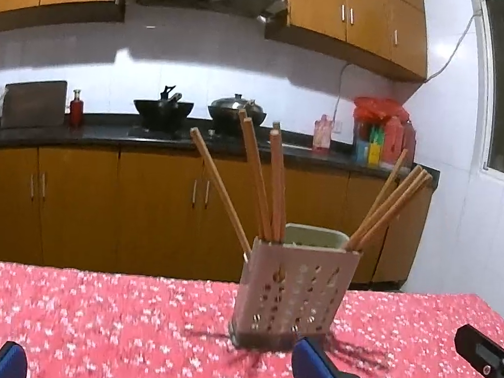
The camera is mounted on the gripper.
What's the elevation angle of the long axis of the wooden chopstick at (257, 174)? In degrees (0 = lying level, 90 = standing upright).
66 degrees
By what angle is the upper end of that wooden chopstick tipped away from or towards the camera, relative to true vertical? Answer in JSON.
{"direction": "towards", "degrees": 16}
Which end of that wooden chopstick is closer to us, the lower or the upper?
upper
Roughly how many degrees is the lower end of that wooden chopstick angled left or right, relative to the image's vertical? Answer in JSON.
{"direction": "right", "degrees": 11}
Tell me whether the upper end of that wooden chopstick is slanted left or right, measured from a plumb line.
left
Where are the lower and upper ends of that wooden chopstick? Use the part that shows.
(267, 241) and (243, 109)
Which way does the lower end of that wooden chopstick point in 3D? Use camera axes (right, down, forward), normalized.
[0.16, 0.89, 0.44]
